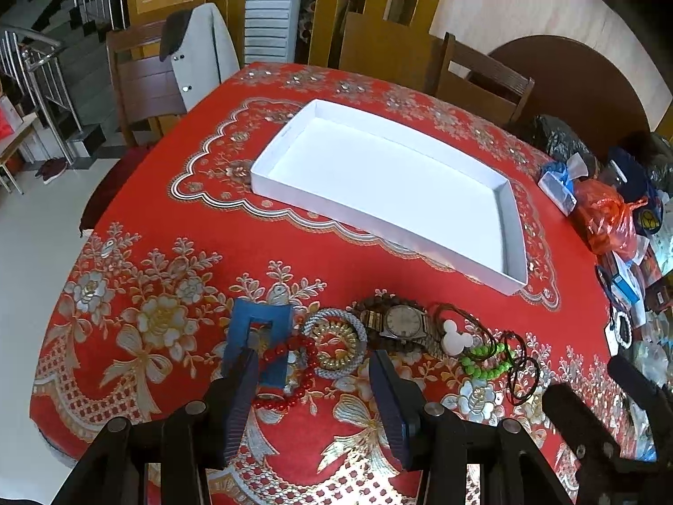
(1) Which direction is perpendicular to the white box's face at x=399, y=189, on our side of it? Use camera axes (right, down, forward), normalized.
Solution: [0.19, -0.54, -0.82]
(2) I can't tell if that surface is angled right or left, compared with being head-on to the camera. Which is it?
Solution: right
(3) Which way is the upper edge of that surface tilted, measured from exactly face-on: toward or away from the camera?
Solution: away
